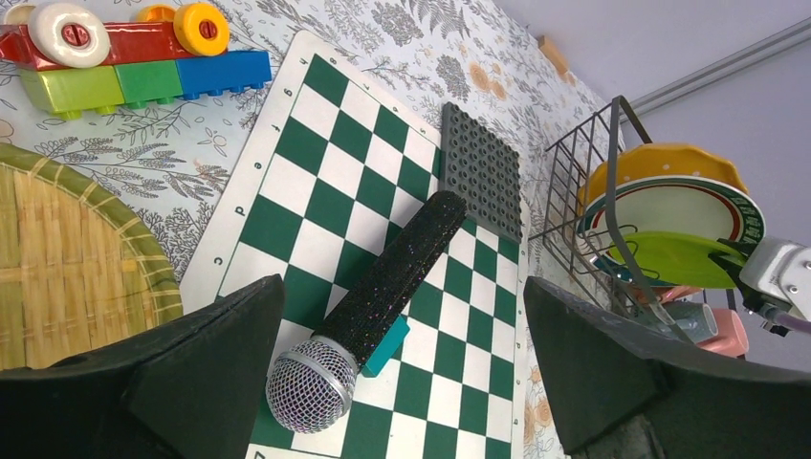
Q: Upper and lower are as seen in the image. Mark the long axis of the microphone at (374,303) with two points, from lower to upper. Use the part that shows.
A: (282,427) and (455,193)
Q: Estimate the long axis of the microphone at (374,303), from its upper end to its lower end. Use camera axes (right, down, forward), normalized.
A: (-0.44, 0.54, -0.71)
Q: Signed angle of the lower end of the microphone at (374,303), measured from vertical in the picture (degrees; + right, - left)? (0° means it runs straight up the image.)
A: -36
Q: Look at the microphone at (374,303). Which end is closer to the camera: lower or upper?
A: Lower
